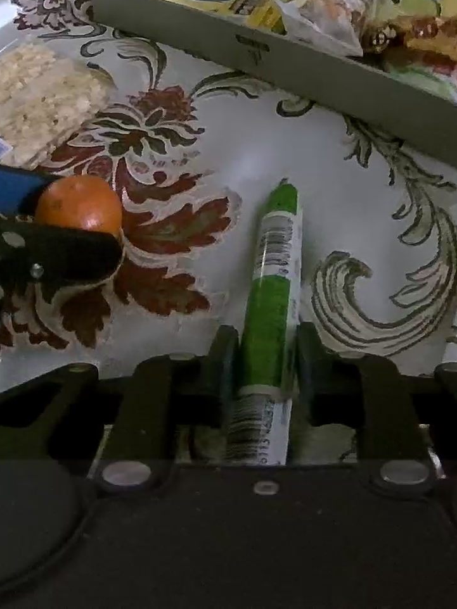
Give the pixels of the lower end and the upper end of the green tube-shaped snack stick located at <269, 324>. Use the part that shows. <254, 467> and <284, 181>
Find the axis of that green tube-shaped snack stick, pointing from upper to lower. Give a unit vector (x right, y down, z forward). [-0.14, 0.65, -0.75]
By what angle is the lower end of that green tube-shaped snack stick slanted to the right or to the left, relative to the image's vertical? Left by 6 degrees
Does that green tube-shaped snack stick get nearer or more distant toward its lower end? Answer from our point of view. Nearer
